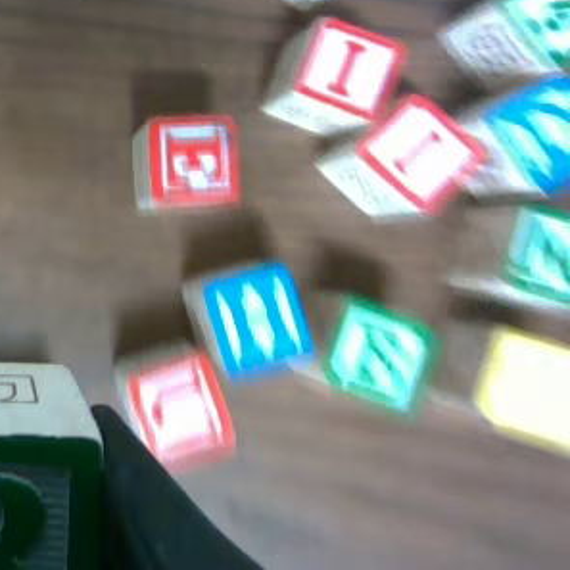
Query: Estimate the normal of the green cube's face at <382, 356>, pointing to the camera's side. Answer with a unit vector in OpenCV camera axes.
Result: [0.37, 0.05, -0.93]
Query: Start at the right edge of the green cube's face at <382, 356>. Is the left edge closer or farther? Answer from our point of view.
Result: Closer.
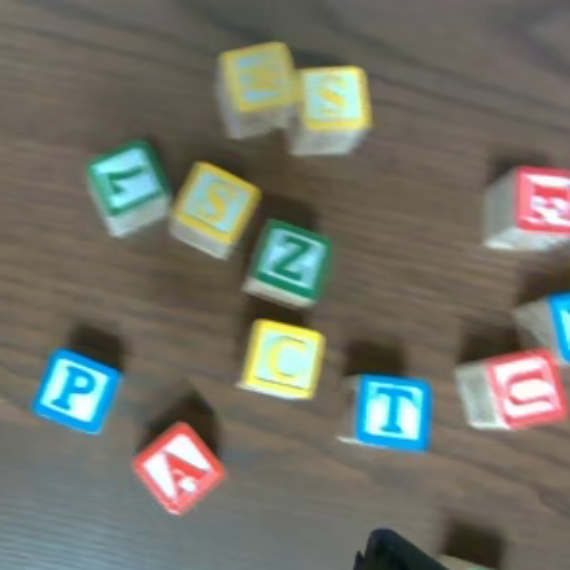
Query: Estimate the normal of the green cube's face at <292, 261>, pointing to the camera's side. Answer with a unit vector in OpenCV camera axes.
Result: [0.17, -0.22, -0.96]
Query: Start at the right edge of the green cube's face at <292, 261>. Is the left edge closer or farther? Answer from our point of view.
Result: Closer.
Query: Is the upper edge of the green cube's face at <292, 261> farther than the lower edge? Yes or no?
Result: Yes.
